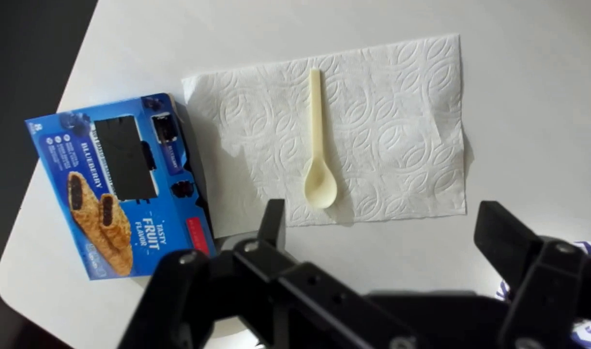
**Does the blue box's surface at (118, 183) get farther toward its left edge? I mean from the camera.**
Yes.

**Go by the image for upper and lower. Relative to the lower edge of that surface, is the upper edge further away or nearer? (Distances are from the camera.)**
Nearer.

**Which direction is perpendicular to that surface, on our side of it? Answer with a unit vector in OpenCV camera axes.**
x=-0.19, y=0.30, z=-0.94

